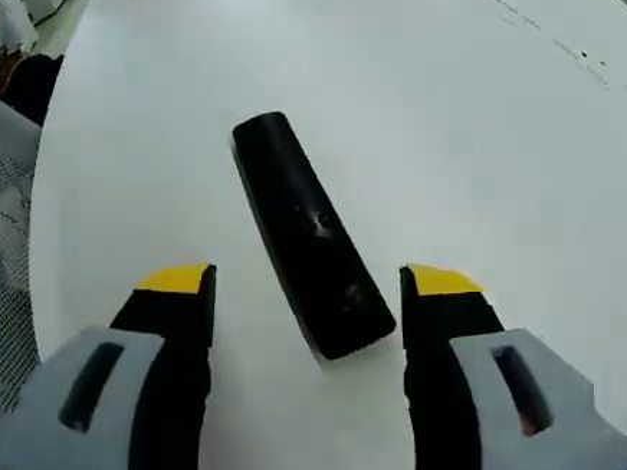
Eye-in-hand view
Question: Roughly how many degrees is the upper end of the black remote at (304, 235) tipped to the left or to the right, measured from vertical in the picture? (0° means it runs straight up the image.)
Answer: To the left by 24 degrees.

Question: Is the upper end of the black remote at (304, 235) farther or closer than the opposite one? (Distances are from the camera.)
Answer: Farther.

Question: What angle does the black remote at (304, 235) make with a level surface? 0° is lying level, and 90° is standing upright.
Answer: 0 degrees.

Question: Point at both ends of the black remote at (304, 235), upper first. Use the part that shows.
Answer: (254, 117) and (360, 350)

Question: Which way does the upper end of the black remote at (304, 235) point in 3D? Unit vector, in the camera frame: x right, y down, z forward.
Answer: [-0.39, -0.86, 0.33]

